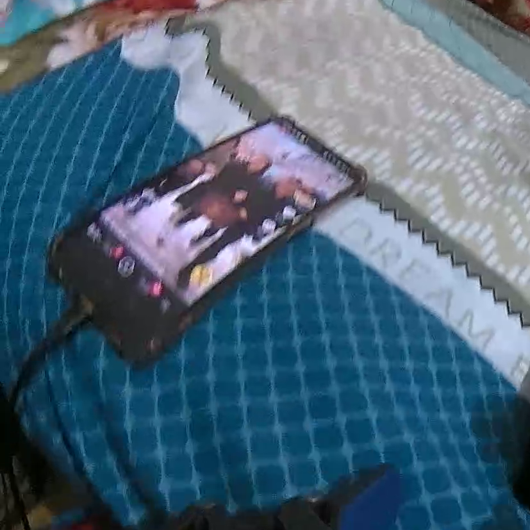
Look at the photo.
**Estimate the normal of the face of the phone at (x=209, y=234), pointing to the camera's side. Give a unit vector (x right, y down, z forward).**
x=0.19, y=-0.63, z=-0.75

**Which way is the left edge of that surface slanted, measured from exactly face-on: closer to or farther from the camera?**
closer

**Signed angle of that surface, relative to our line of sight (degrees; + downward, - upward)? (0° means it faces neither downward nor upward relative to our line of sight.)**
-43

